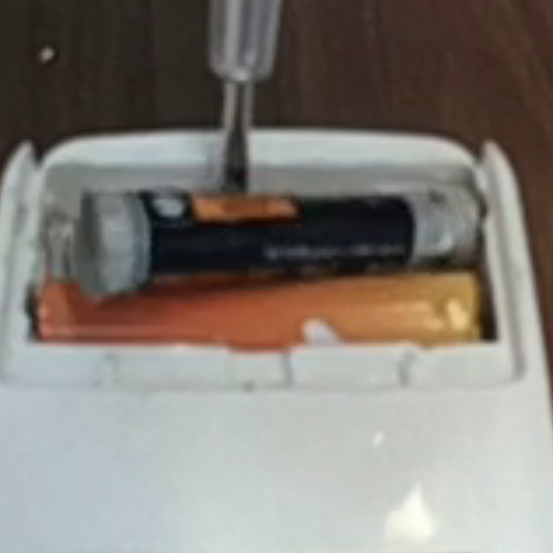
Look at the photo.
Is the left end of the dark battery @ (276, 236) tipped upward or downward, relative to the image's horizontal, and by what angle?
Down by 2°.

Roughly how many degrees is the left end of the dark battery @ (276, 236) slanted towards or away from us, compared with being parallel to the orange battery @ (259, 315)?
Away by 2°.

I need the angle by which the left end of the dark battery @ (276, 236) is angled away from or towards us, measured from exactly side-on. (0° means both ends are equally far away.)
Towards by 2°.

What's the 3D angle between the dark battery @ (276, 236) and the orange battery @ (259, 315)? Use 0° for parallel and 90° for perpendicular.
2°.

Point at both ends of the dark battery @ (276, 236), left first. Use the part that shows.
(70, 240) and (482, 229)

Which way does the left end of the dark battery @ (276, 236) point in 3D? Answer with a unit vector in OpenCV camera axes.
x=-1.00, y=0.03, z=-0.03

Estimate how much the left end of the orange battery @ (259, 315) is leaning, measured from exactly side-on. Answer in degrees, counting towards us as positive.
2

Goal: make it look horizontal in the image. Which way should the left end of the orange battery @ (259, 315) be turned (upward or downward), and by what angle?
Turn it up by 2°.

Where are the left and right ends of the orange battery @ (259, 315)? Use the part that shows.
(36, 322) and (481, 305)

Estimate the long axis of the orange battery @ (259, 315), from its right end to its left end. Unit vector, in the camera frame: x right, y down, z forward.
x=-1.00, y=0.04, z=-0.06

